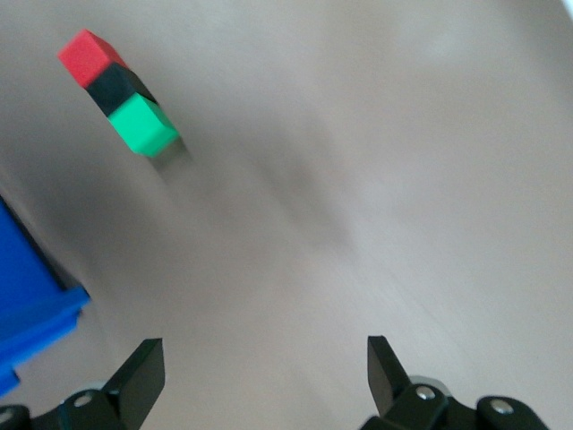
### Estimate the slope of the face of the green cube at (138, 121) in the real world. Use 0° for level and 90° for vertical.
4°

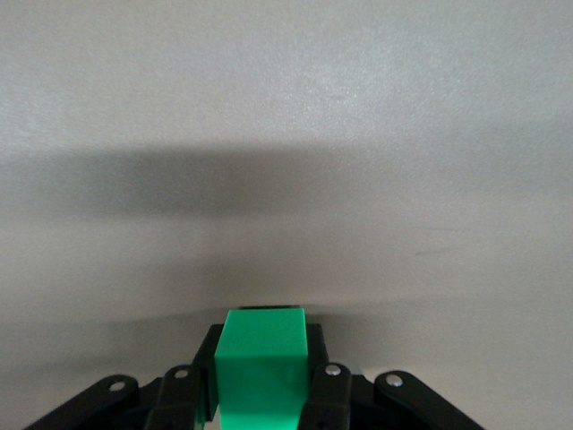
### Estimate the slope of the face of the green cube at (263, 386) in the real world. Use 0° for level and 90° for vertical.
3°

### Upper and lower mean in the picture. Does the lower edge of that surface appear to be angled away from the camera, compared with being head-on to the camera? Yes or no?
yes

